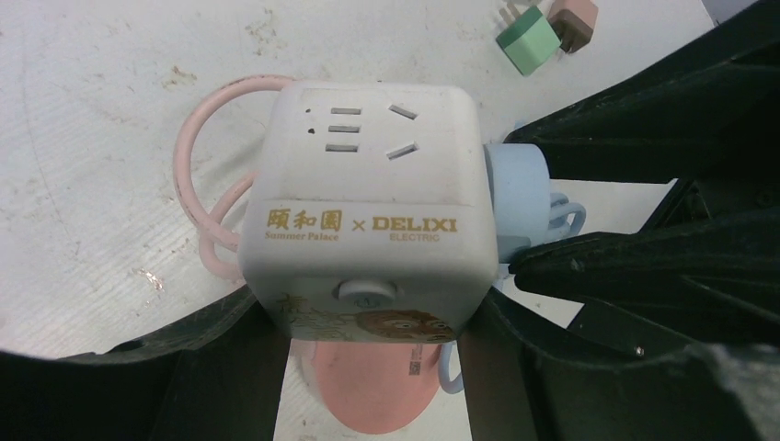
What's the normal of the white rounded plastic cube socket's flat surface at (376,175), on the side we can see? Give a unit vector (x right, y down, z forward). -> (0.03, -0.52, -0.85)
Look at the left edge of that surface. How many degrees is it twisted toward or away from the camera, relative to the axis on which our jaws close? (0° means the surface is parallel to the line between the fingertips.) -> 2 degrees toward the camera.
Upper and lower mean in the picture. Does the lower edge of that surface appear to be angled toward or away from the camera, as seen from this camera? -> Toward the camera.
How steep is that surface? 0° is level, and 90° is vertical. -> 32 degrees.
